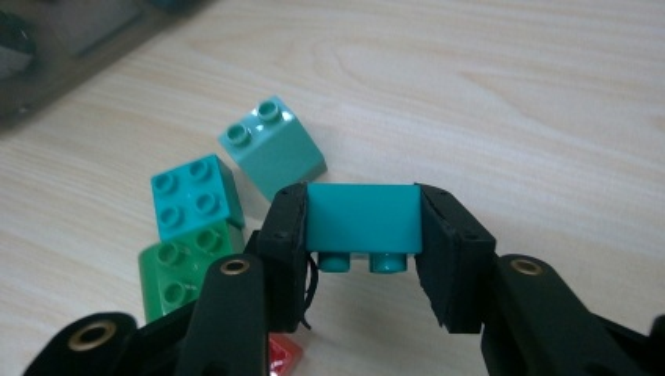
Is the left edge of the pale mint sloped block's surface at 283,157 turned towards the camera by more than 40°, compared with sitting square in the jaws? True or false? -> false
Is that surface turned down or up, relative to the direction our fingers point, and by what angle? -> 1° down
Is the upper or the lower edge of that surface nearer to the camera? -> the upper edge
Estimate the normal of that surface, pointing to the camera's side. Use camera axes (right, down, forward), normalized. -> x=0.38, y=0.31, z=-0.87
